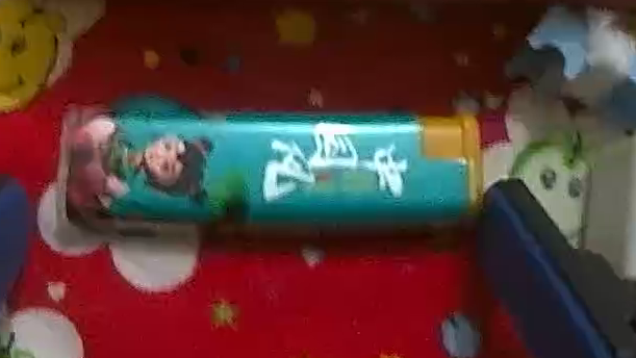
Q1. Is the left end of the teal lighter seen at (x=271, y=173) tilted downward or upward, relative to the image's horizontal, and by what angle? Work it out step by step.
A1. Ends: left (x=61, y=163); right (x=481, y=171)
Result: 1 deg up

